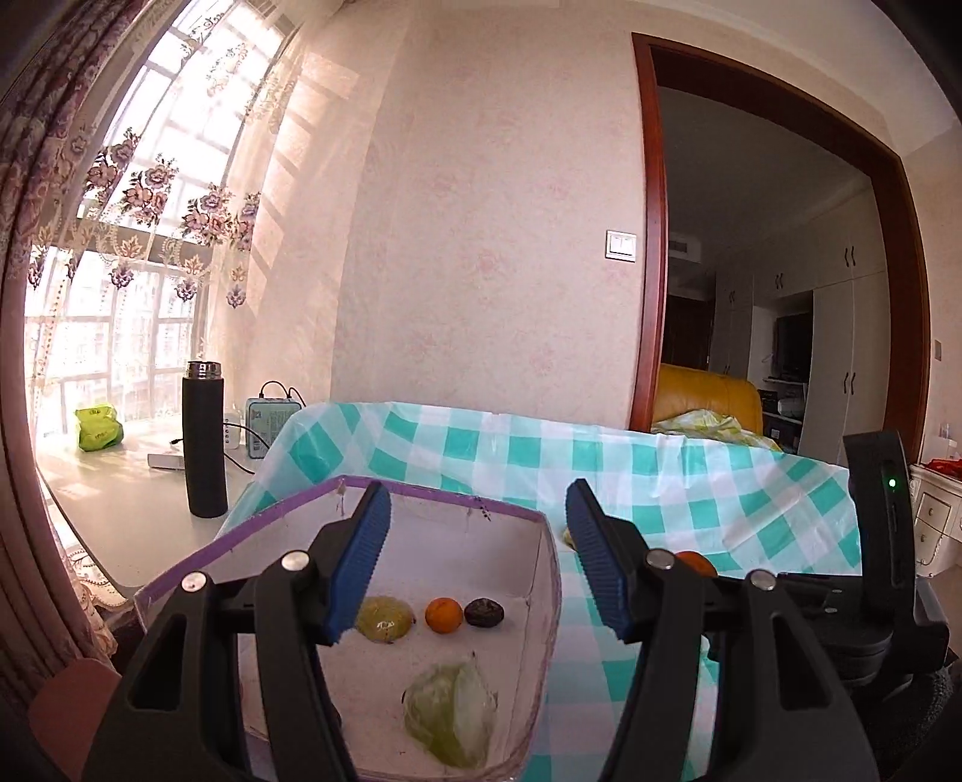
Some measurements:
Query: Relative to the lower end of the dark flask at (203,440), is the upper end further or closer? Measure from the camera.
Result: closer
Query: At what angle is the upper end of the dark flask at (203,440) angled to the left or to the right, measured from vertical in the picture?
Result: left by 3°
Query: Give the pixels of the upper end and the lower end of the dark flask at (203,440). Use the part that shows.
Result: (203,360) and (210,518)
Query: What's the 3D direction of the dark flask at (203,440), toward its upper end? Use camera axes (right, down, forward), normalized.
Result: (0.10, -0.99, -0.07)
